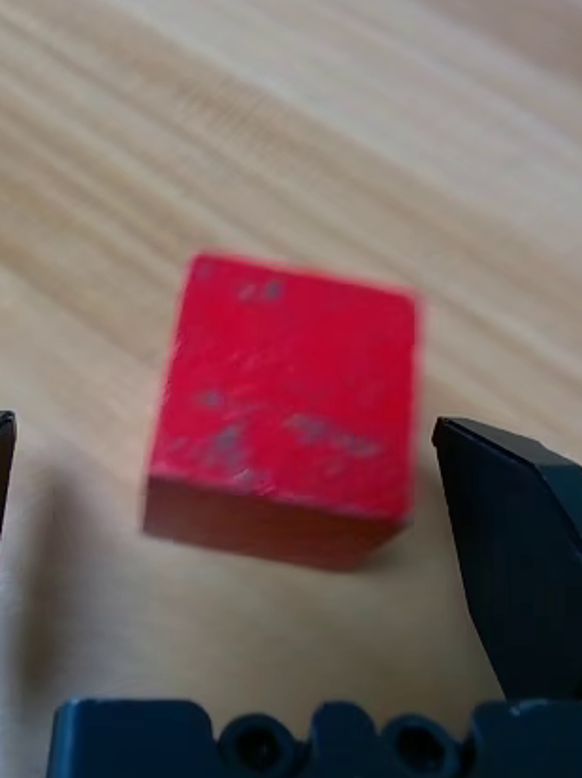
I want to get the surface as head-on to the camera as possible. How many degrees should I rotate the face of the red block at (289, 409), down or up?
Turn it 24 deg down

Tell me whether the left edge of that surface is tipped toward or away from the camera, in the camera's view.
Toward

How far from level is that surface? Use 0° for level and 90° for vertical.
0 deg

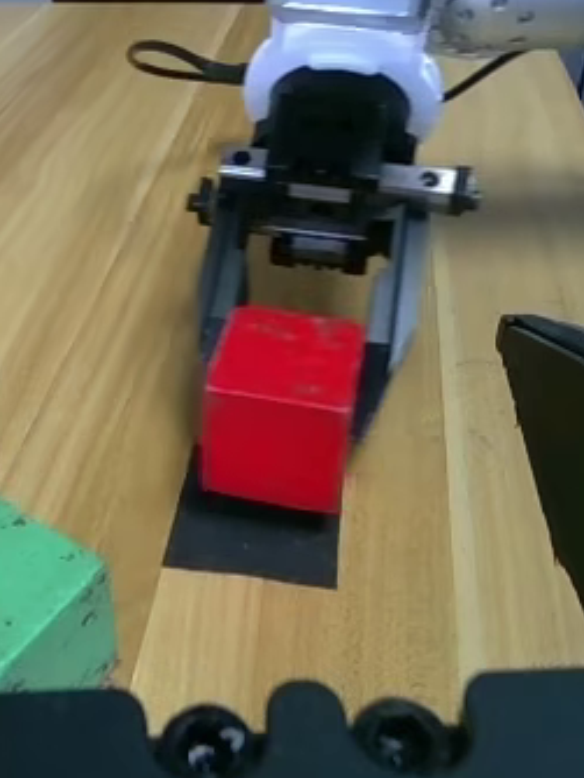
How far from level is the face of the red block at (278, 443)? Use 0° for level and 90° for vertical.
89 deg

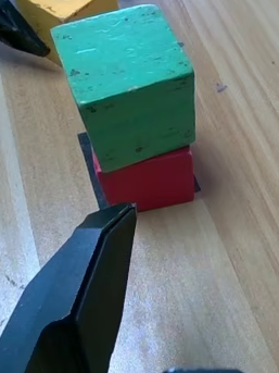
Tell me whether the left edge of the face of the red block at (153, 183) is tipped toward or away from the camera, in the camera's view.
Toward

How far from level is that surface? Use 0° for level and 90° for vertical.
89 deg

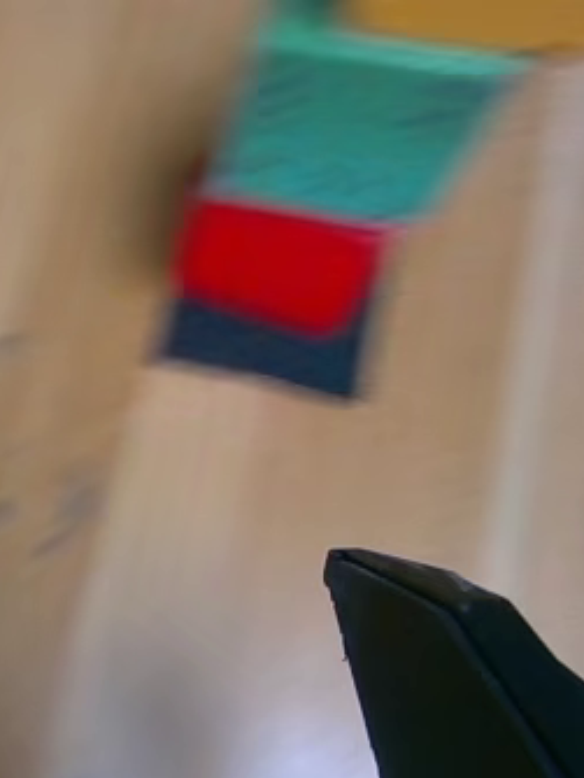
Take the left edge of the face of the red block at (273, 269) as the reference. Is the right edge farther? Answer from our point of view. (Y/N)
N

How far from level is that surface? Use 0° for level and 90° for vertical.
90 deg

